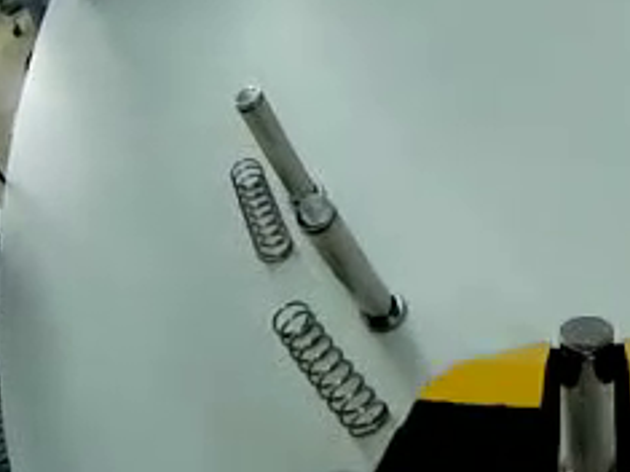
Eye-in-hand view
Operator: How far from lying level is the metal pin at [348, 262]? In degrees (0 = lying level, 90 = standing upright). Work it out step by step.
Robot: Ends: lower [394, 328]; upper [305, 195]
Axis, upper to lower (right, down, forward): x=0.39, y=0.58, z=0.71
Up: x=-0.40, y=-0.57, z=-0.72
Result: 89°
